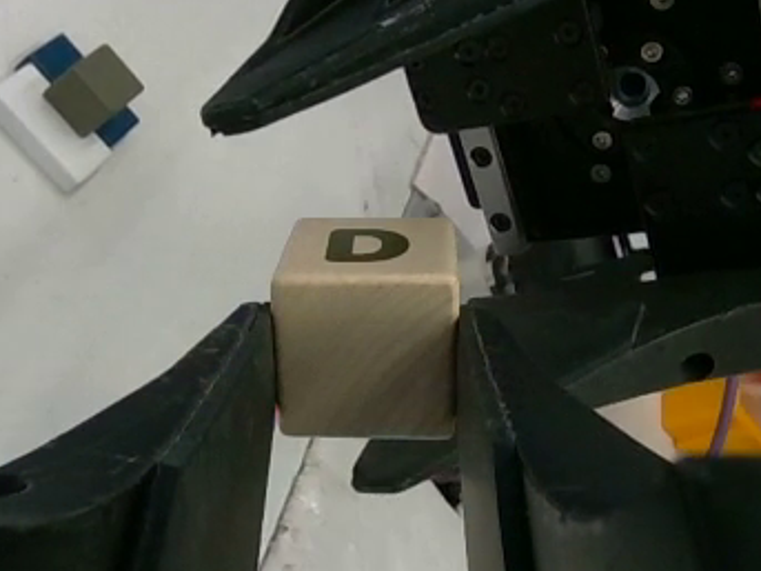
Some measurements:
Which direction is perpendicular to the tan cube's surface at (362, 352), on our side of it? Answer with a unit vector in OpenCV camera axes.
x=-0.03, y=0.26, z=-0.96
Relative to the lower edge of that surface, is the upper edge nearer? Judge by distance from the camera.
Yes.
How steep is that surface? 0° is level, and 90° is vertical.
62°.
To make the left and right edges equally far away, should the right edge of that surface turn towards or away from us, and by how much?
Turn it away from us by 3°.
